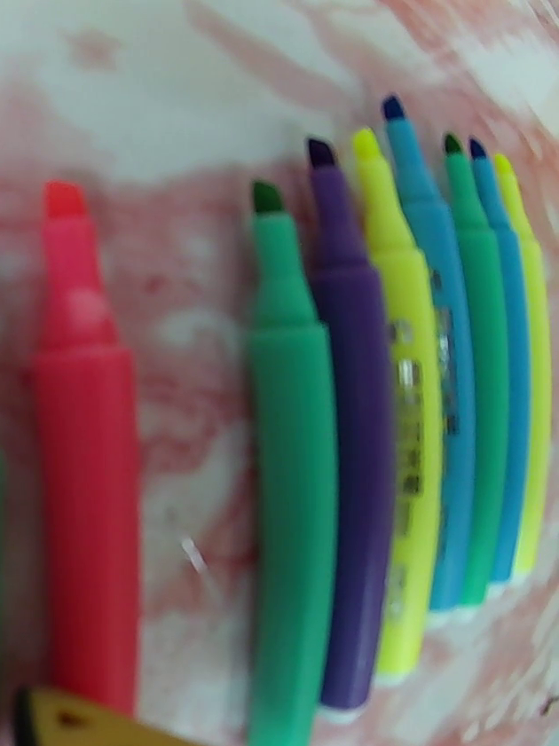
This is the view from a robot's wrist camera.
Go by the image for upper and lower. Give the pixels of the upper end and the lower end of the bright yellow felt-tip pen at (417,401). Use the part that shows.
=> (364,128) and (398,678)
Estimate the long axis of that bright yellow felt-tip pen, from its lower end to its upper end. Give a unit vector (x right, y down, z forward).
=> (-0.11, -0.99, -0.08)
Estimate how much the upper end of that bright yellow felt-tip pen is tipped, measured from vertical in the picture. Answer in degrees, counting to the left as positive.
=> 4
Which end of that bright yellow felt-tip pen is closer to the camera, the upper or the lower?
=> upper
